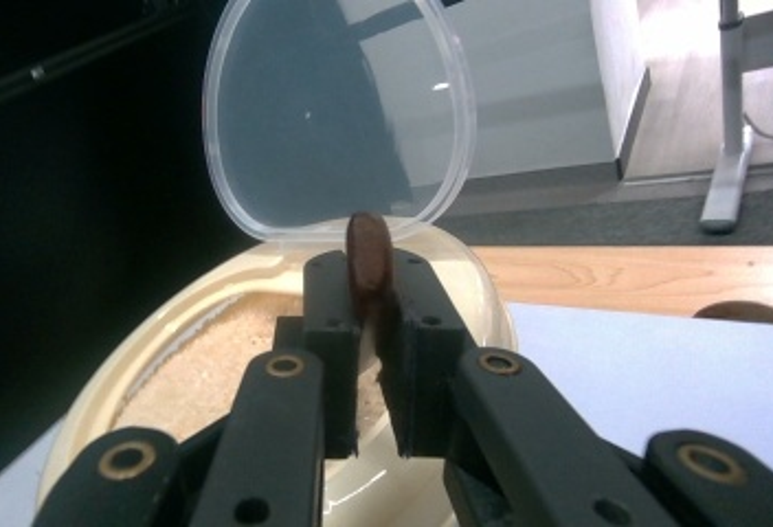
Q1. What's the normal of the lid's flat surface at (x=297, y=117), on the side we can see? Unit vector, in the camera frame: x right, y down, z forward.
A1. (-0.59, 0.26, -0.77)

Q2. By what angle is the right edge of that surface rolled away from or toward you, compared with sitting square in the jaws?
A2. toward by 44 degrees

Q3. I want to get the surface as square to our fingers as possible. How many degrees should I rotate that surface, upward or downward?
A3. turn it up by 3 degrees

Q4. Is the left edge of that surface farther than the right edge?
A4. yep

